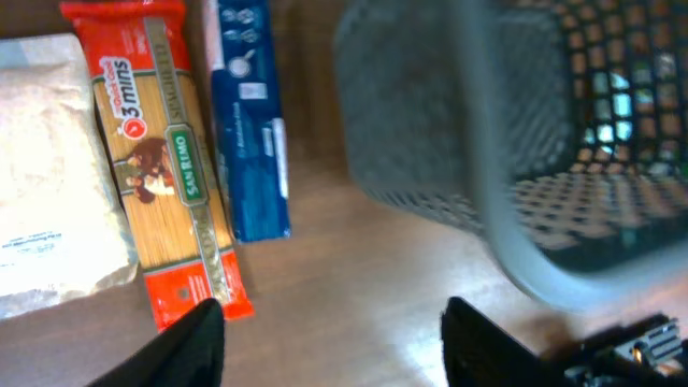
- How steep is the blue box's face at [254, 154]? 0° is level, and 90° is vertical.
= 3 degrees
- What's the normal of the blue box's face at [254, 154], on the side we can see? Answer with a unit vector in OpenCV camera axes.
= [0.31, -0.04, -0.95]
